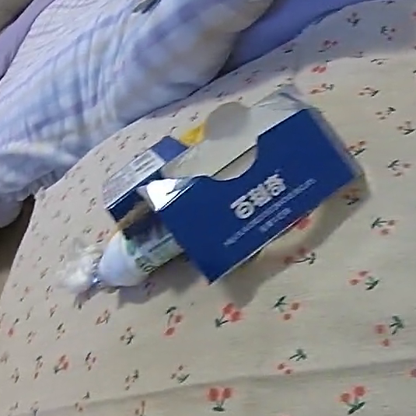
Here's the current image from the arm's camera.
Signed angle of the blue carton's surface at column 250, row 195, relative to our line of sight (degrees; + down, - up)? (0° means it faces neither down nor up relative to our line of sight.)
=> -10
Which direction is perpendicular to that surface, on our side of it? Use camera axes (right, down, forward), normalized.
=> (-0.04, -0.15, -0.99)
